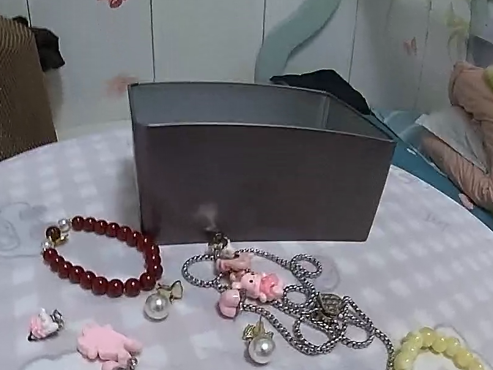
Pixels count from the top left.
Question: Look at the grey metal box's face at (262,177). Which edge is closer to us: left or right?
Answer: left

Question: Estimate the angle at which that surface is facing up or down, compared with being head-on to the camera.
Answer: 29° down

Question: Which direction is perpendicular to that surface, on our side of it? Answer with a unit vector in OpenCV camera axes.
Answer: x=0.26, y=0.47, z=-0.84

